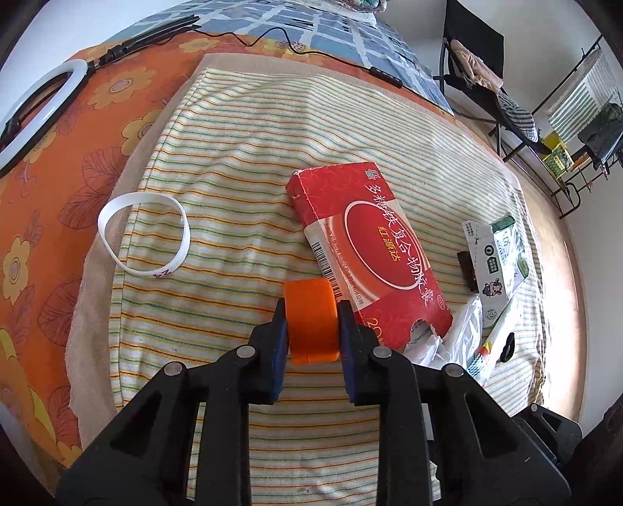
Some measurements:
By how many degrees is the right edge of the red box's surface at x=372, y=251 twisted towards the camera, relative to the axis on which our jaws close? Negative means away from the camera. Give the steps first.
Normal (right, down, forward): x=0.33, y=-0.31, z=-0.89
Line between the fingertips: x=1.00, y=0.01, z=0.01
Result: -18
